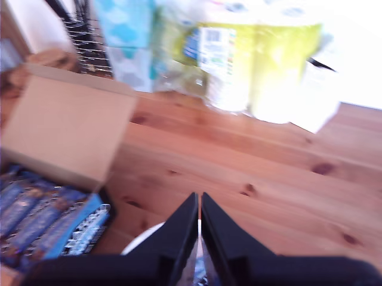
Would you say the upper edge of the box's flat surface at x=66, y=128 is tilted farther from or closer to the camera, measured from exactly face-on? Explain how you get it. Normal (right, down, forward): (-0.27, -0.29, -0.92)
Result: Farther from the camera
